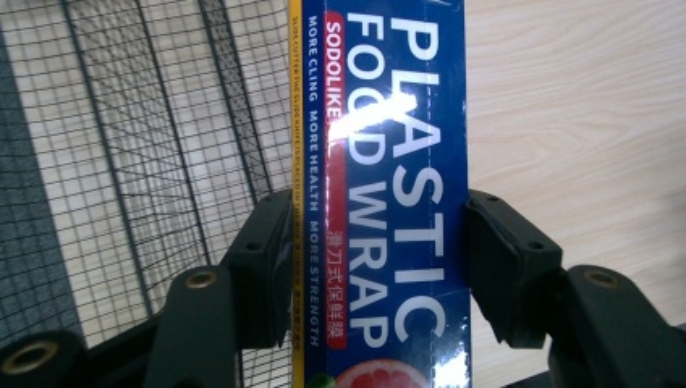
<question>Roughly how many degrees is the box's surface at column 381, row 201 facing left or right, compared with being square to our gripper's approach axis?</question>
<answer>14° right.</answer>
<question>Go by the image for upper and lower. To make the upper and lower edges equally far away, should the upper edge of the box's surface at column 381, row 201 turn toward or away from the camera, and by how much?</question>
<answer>Turn it 4° toward the camera.</answer>
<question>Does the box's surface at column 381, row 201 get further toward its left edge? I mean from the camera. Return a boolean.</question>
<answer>False</answer>
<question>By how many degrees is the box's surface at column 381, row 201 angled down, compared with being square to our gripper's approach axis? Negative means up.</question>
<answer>-22</answer>
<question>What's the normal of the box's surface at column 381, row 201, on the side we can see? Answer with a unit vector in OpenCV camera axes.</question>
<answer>(0.22, -0.08, -0.97)</answer>
